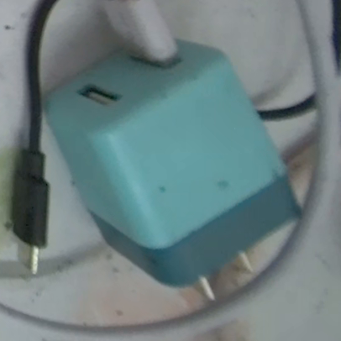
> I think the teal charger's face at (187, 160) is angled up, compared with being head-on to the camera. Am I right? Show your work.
Normal (right, down, forward): x=0.68, y=0.32, z=-0.65
Result: Nope
